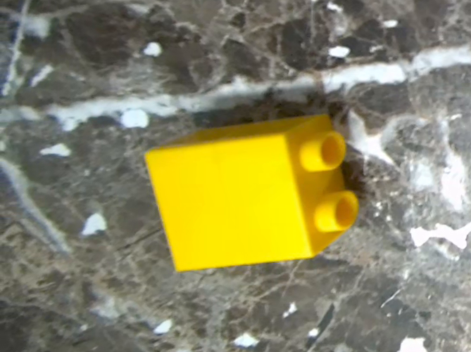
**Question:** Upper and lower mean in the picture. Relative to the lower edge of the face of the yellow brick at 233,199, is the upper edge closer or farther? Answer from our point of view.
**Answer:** closer

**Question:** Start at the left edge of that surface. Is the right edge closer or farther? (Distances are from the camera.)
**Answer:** closer

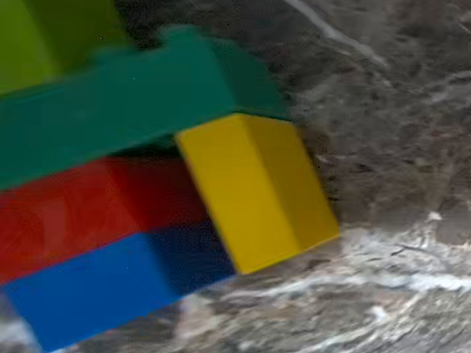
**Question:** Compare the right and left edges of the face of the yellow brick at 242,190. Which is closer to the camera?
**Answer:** the right edge

